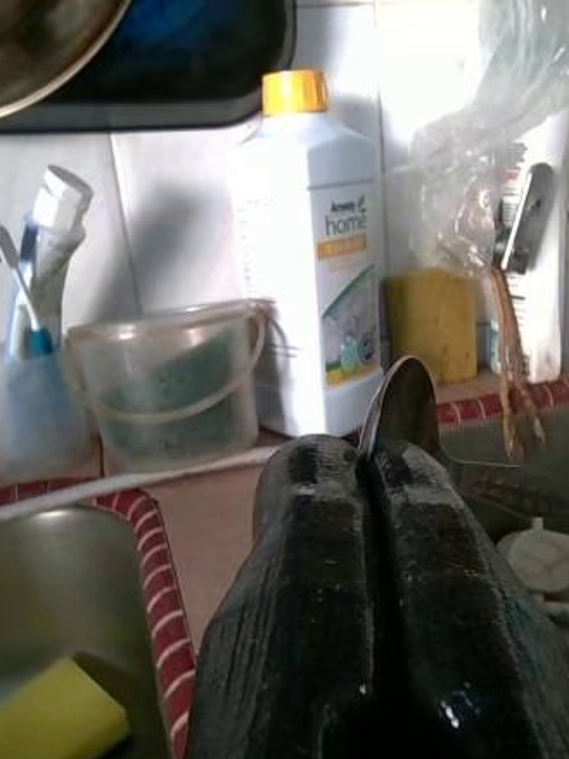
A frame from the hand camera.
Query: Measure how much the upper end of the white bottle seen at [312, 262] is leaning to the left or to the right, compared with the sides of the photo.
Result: Left by 5°
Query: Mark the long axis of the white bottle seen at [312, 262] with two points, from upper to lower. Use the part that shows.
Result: [296, 71] and [325, 436]
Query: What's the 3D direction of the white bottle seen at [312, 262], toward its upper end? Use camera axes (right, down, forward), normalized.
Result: [-0.09, -0.96, -0.26]
